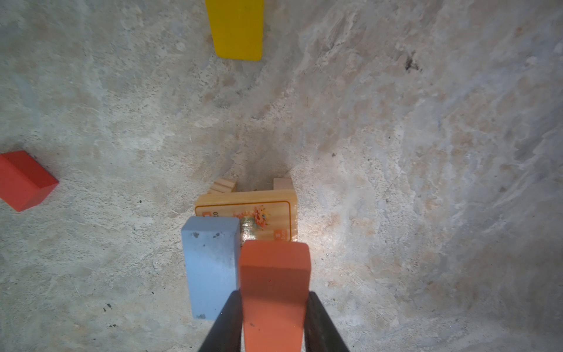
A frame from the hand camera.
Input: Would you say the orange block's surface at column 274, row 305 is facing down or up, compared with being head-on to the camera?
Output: Down
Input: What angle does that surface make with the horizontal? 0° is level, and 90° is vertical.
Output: 5 deg
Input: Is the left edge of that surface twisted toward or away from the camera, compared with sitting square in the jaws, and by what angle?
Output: Away from the camera by 5 deg
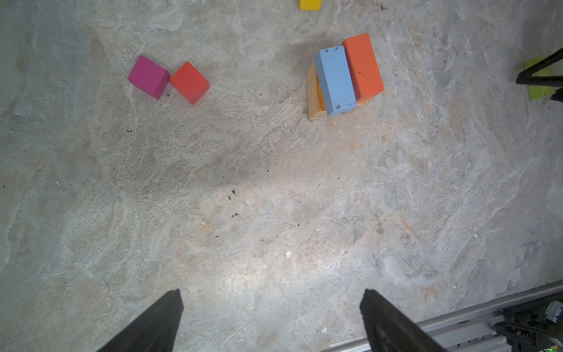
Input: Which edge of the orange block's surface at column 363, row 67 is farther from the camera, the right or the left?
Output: The right edge
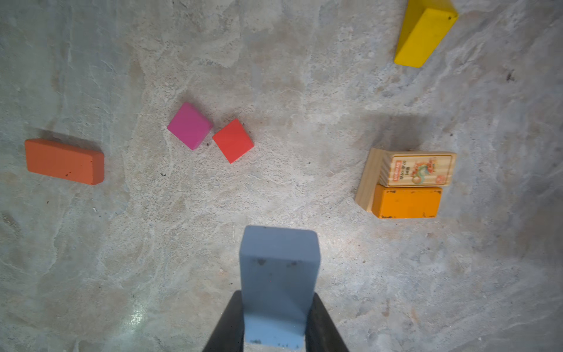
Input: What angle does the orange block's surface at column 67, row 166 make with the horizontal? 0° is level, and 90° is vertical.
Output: 1 deg
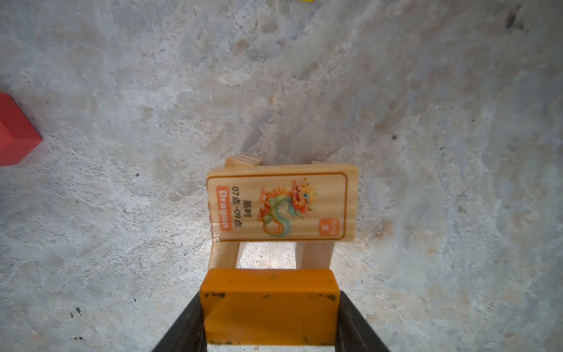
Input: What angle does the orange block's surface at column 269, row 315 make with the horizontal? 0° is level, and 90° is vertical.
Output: 2 deg
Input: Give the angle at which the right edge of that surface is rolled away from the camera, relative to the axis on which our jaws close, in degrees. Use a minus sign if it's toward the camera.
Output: -3
